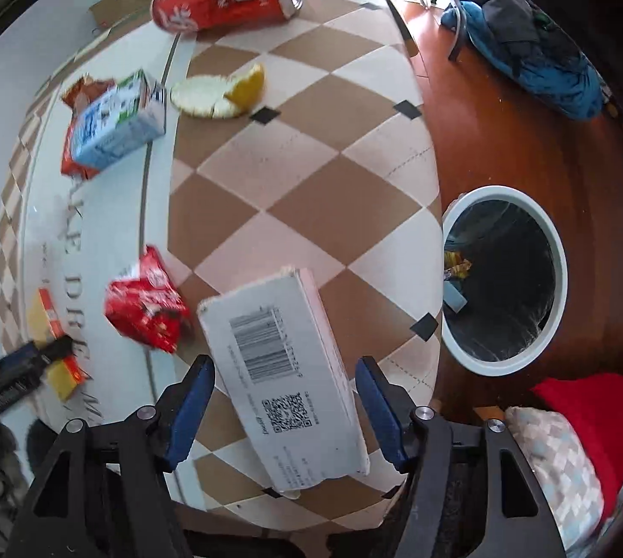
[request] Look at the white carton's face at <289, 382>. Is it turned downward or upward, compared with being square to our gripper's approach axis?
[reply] upward
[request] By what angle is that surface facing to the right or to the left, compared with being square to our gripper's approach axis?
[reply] to the left by 8 degrees
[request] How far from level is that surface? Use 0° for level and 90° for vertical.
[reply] 7 degrees
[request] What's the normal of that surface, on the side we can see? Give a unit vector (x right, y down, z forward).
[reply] x=-0.02, y=-0.06, z=-1.00
